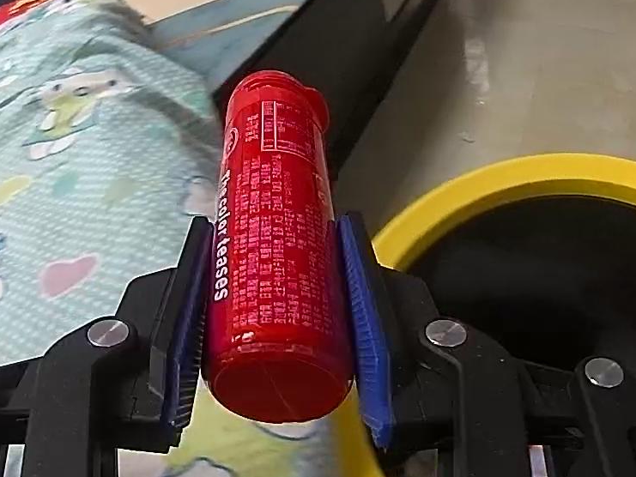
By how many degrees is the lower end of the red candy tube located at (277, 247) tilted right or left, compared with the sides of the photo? Right by 1 degree
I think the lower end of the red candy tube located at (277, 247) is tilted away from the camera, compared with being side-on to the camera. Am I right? No
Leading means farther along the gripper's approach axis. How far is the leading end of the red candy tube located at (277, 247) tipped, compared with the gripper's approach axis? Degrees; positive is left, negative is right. 0
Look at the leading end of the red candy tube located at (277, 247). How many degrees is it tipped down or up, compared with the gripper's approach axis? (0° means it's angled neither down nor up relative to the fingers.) Up by 19 degrees
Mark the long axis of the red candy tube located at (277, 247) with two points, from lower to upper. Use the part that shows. (279, 422) and (274, 71)
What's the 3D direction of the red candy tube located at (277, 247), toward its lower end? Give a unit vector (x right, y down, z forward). [0.07, 0.74, -0.67]
